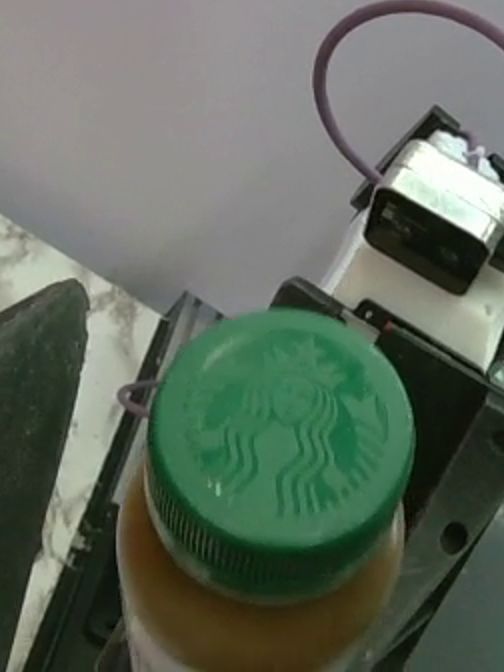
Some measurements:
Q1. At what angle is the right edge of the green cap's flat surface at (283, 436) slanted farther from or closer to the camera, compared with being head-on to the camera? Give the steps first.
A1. Normal (right, down, forward): x=0.08, y=-0.46, z=-0.88
Result: farther from the camera by 7°

